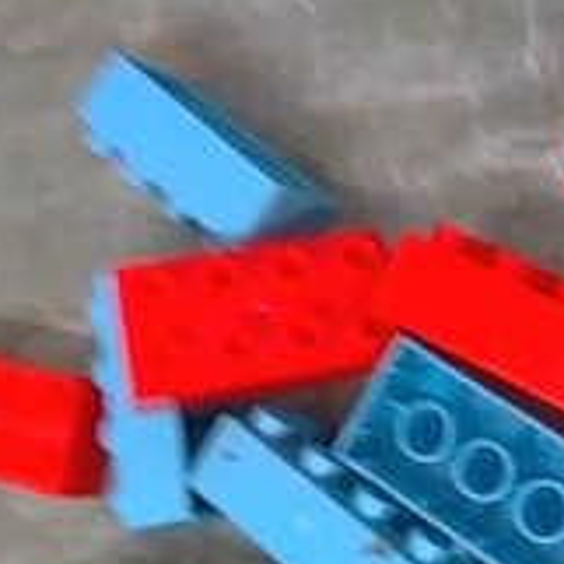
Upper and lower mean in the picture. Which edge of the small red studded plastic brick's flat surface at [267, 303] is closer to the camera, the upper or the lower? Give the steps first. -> Normal (right, down, forward): x=-0.02, y=-0.15, z=-0.99
Result: The lower edge
